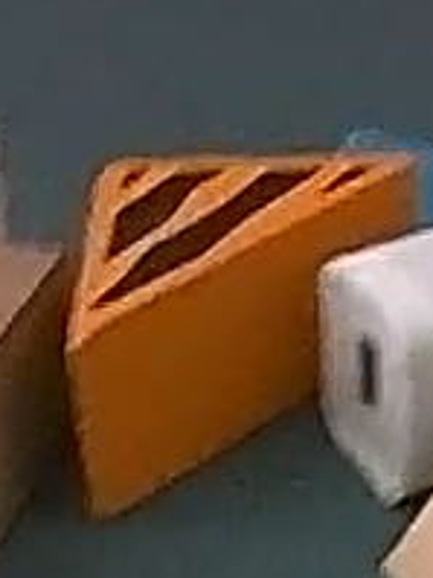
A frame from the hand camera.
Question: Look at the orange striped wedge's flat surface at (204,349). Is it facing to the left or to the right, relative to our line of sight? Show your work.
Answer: Normal (right, down, forward): [0.67, 0.36, -0.65]
Result: Right.

